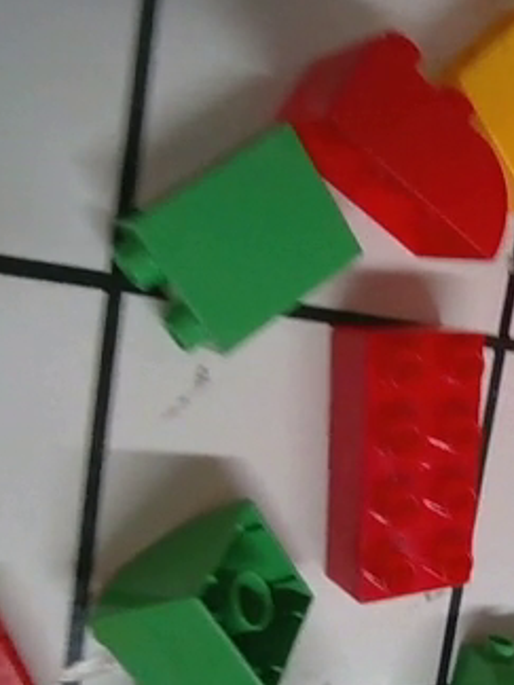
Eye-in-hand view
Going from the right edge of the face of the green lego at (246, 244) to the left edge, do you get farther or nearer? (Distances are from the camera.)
Nearer
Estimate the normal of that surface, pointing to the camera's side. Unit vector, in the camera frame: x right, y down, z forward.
x=0.33, y=0.12, z=-0.94
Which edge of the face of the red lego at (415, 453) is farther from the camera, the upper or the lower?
Lower
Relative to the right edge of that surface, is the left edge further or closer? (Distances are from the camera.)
Closer
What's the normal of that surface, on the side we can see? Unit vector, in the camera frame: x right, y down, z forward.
x=0.23, y=0.10, z=-0.97
